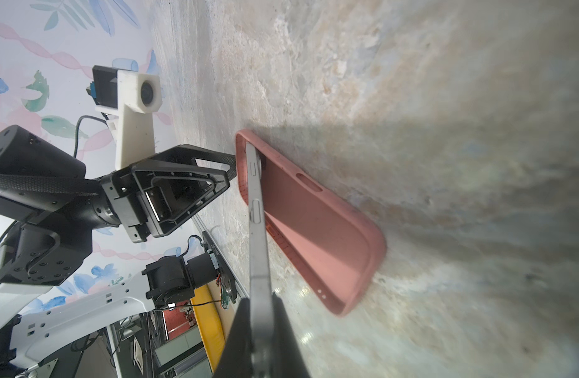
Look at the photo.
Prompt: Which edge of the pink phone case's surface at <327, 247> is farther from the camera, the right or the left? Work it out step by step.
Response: Normal (right, down, forward): [-0.78, 0.31, -0.55]
Result: Left.

